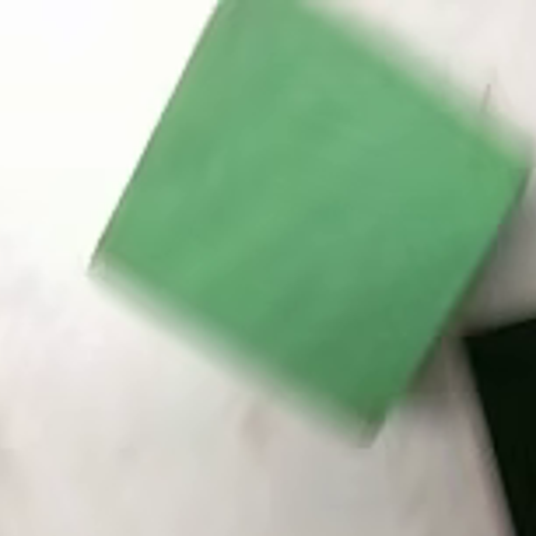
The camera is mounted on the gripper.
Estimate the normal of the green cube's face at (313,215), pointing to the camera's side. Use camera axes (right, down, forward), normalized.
x=-0.04, y=0.00, z=-1.00
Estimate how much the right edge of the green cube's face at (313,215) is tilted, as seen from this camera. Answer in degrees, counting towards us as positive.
1
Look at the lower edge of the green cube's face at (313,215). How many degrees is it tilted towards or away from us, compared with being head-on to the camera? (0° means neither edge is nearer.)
Towards by 2°
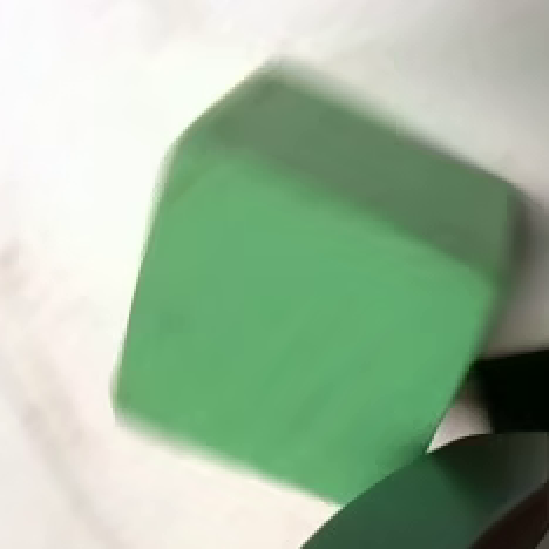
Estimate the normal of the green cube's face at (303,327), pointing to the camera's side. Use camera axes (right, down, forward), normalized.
x=-0.22, y=0.31, z=-0.92
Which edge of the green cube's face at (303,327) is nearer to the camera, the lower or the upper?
Upper
